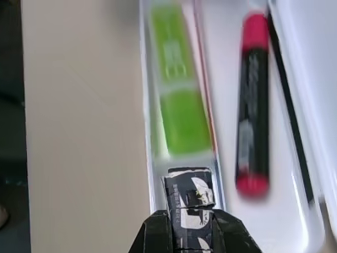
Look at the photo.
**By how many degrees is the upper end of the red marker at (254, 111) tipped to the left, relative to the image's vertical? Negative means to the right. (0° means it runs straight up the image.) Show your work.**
Ends: upper (257, 14); lower (251, 197)
Result: -2

